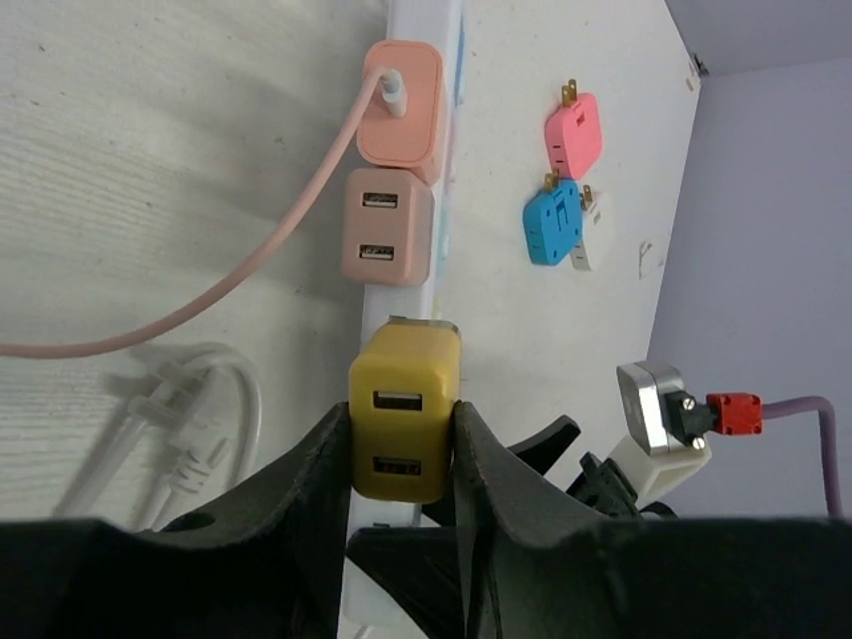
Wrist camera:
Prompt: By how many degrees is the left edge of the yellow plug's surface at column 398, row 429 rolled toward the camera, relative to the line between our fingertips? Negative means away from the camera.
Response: -9

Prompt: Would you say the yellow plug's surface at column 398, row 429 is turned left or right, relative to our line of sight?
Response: Left

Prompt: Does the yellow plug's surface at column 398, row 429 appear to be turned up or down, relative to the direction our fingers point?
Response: Up

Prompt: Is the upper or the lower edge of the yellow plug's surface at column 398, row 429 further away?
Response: Lower

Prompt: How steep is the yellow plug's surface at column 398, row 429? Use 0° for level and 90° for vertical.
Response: 57°

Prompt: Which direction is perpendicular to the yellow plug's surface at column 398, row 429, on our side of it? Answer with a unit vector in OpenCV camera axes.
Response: (-0.16, 0.16, -0.97)

